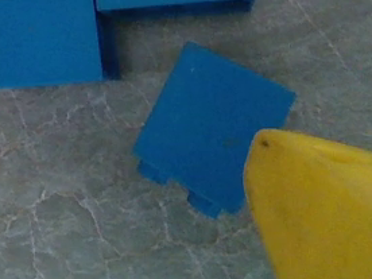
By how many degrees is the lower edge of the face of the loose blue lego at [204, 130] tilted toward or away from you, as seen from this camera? Away from me by 4°.
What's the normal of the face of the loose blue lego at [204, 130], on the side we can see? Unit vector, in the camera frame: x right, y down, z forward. [-0.06, 0.09, -0.99]
